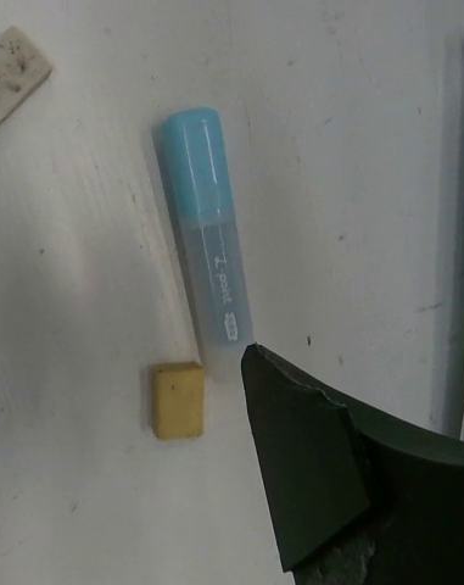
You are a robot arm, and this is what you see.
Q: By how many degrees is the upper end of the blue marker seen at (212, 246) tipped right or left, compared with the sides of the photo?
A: 10 degrees left
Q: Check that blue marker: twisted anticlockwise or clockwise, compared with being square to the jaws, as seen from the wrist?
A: anticlockwise
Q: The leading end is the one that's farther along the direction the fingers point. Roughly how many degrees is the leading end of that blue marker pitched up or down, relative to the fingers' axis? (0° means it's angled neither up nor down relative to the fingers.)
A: 59 degrees up
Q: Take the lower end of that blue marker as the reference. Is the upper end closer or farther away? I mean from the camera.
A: closer
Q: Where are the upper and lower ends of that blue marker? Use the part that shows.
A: (188, 110) and (234, 377)
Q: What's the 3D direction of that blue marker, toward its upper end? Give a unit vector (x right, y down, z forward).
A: (-0.15, -0.92, -0.36)
